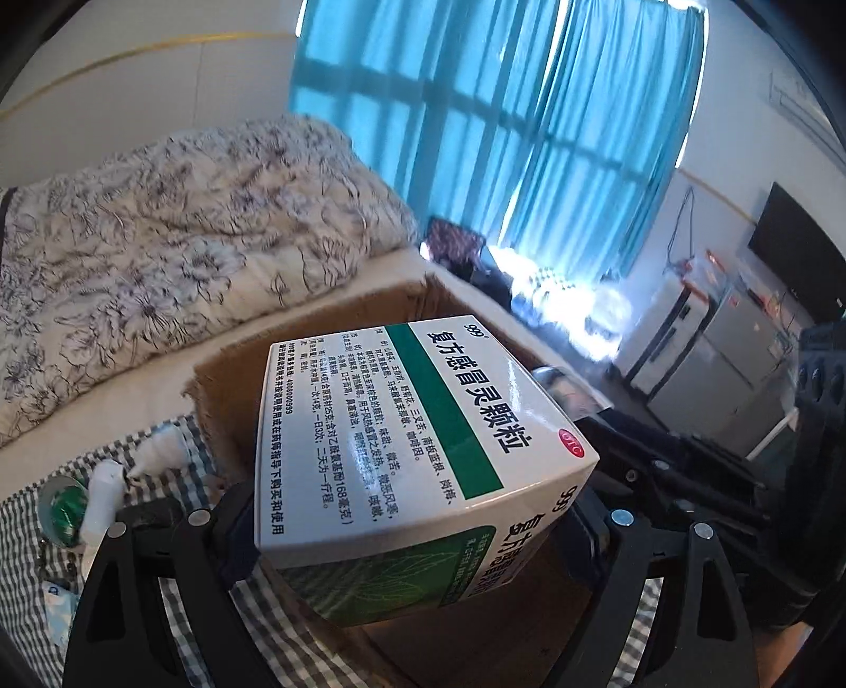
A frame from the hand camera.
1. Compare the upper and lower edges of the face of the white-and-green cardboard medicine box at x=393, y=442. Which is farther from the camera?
upper
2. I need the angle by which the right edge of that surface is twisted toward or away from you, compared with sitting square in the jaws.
toward by 1°
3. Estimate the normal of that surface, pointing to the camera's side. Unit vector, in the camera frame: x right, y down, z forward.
x=0.01, y=-0.81, z=-0.58
